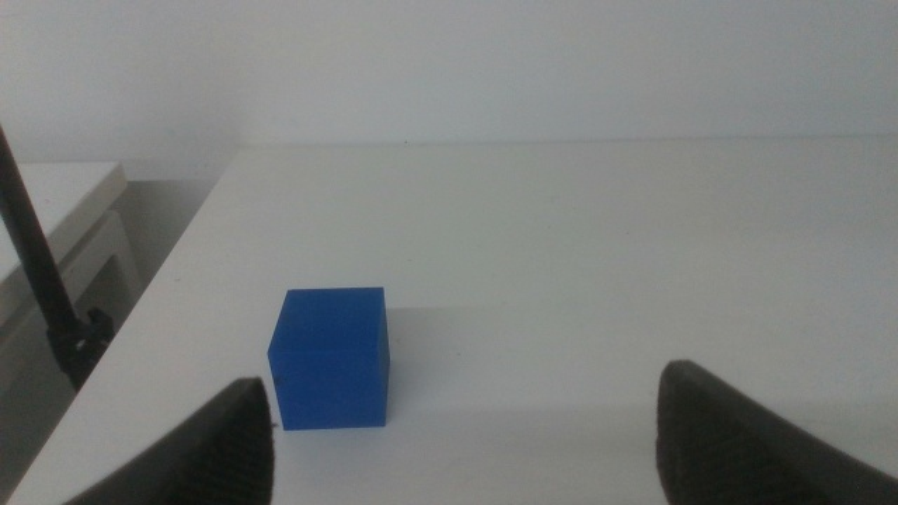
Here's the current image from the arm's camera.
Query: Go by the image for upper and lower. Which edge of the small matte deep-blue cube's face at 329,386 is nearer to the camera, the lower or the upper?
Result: The upper edge.
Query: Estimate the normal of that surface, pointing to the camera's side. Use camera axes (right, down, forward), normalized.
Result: (0.02, 0.50, -0.87)
